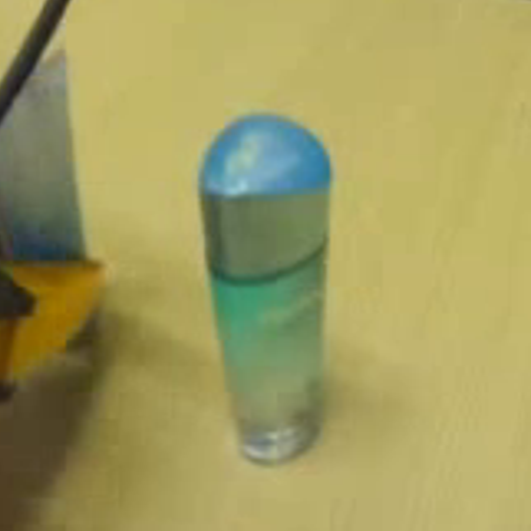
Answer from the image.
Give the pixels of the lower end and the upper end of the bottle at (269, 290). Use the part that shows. (284, 463) and (260, 116)
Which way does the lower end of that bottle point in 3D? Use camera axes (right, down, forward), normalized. [0.04, 0.68, 0.73]
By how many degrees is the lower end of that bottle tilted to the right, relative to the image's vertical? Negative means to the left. 4
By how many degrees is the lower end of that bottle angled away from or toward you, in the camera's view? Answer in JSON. {"direction": "away", "degrees": 50}
